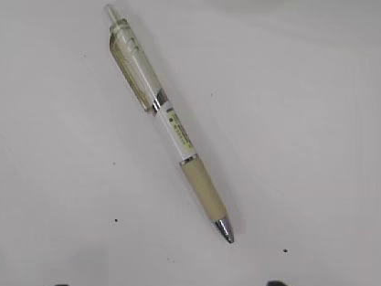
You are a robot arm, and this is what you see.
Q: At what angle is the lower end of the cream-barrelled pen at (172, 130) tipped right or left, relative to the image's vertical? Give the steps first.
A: Ends: lower (235, 241); upper (103, 8)
Result: 30° right.
